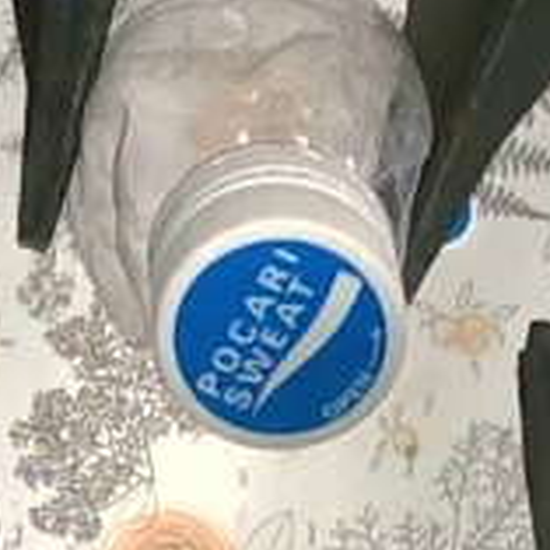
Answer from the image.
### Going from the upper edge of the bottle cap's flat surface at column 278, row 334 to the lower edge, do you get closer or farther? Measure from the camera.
farther

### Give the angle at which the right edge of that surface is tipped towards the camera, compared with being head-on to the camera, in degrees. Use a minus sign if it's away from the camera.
-3

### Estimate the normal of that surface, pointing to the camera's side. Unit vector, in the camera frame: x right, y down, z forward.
x=0.05, y=0.34, z=-0.94

